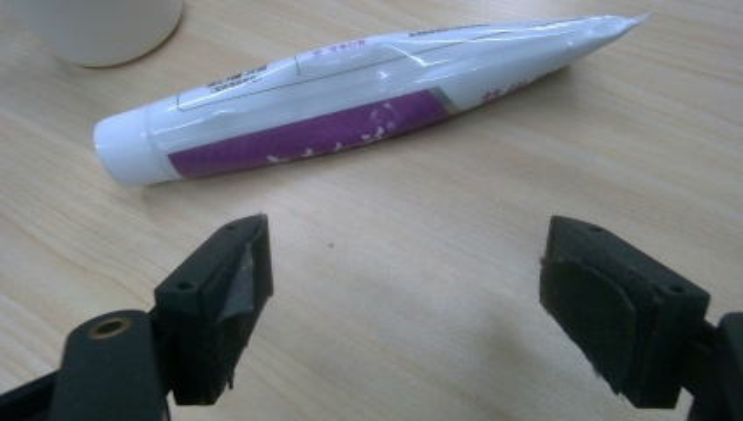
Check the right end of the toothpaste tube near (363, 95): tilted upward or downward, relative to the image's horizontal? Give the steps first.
Ends: right (645, 28); left (101, 158)
Result: Up.

